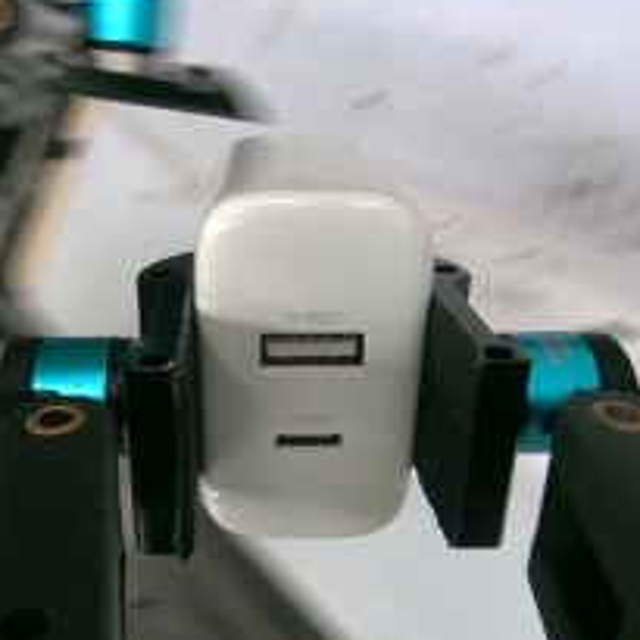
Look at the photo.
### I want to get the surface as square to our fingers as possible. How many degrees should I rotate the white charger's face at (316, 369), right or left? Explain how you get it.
Normal (right, down, forward): (0.11, 0.31, -0.94)
Fingers: (-0.13, -0.32, 0.94)
Result: Turn it right by 1 deg.

